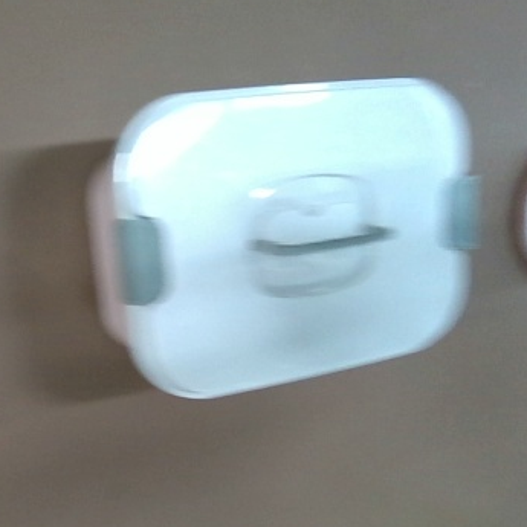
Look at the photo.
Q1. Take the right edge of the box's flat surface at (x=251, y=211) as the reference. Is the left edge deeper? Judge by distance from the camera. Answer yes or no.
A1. no

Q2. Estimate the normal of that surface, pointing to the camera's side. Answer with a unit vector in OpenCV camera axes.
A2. x=0.59, y=0.03, z=-0.80

